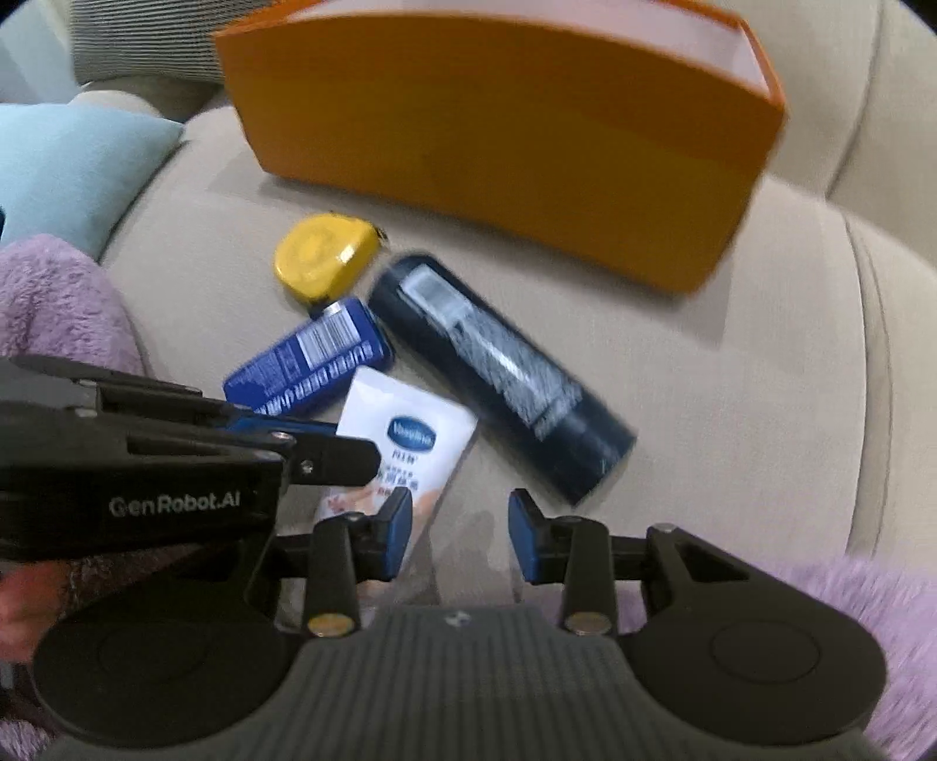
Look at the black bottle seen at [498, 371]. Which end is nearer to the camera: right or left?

Right.

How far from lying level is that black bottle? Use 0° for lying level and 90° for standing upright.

4 degrees.

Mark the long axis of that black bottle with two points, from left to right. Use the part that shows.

[386, 269] and [607, 474]

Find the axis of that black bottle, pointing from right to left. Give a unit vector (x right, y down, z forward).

x=-0.70, y=-0.67, z=0.26

